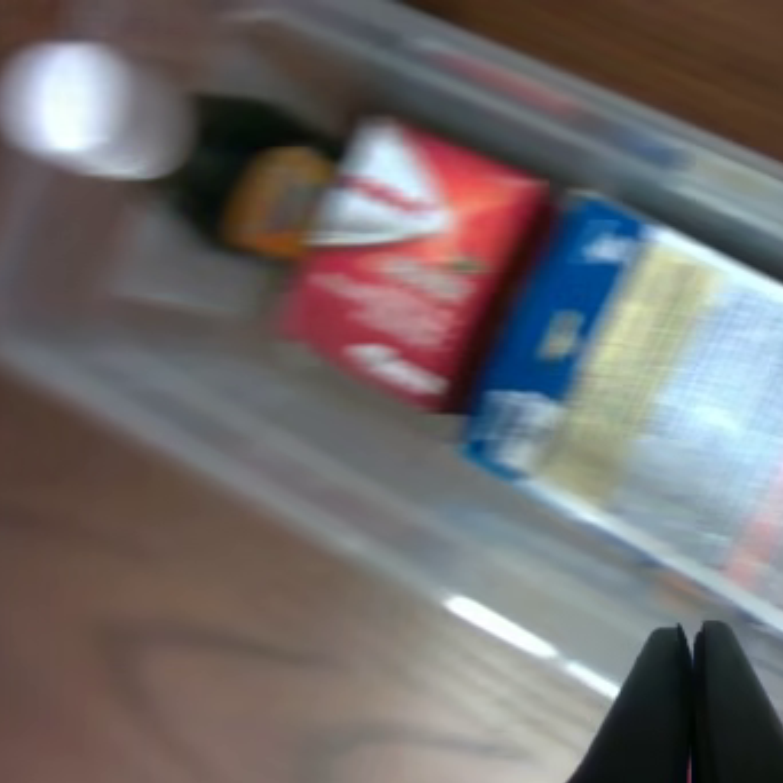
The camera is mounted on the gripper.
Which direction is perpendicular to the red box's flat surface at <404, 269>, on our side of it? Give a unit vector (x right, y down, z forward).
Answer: (-0.50, -0.09, -0.86)
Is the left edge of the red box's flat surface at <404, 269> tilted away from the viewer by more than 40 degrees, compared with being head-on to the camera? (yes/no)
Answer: No.
